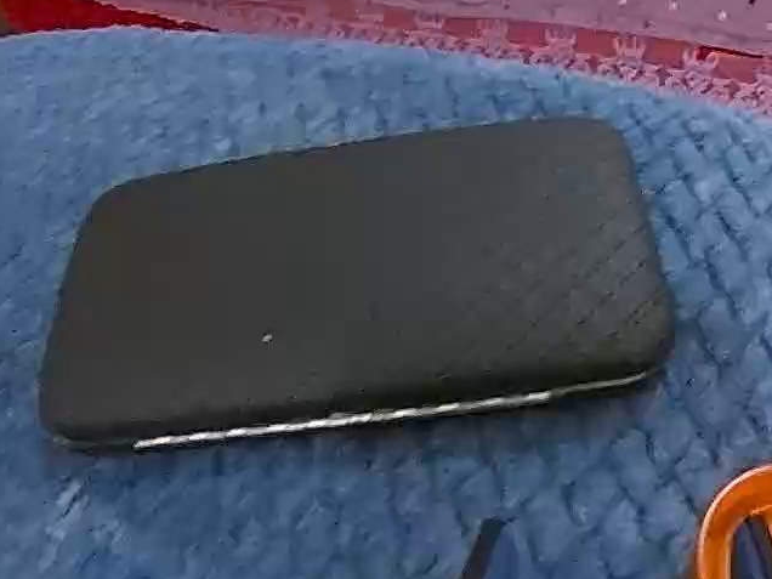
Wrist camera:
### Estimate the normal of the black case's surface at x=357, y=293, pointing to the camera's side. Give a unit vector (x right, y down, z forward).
[-0.18, -0.56, -0.81]

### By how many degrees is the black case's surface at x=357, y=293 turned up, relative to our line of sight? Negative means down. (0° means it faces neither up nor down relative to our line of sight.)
35

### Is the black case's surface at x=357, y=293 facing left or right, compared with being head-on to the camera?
left

